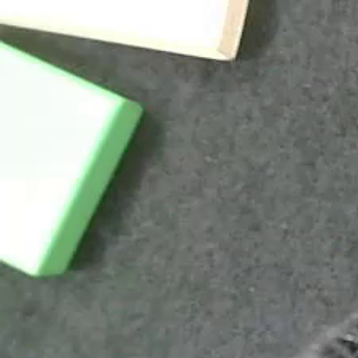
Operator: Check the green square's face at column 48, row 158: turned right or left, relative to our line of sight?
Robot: Left
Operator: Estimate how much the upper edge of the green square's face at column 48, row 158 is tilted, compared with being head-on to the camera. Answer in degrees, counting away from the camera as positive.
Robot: 7
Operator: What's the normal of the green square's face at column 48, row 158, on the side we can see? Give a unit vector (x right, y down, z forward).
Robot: [-0.38, -0.08, -0.92]
